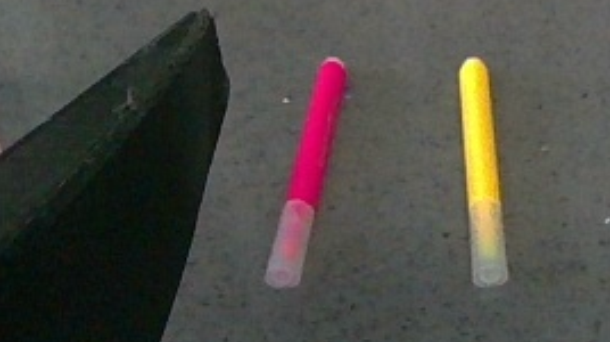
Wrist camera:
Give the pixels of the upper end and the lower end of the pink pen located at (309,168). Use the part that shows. (336,58) and (280,287)
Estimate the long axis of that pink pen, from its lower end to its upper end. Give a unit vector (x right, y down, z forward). x=0.17, y=-0.75, z=0.64
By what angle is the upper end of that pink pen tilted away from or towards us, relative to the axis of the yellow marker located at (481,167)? 1° away
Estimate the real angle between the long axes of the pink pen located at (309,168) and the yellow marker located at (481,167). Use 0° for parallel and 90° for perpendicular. 6°
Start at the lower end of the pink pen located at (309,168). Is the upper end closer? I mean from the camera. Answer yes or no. no
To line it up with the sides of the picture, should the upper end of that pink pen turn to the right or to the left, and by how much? turn it 14° left
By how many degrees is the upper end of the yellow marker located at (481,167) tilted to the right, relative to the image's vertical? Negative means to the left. -5
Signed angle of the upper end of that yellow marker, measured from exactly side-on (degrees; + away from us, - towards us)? 40
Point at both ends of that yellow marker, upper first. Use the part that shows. (472,58) and (491,286)
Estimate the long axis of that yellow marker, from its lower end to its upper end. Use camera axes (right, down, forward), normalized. x=0.07, y=-0.77, z=0.63
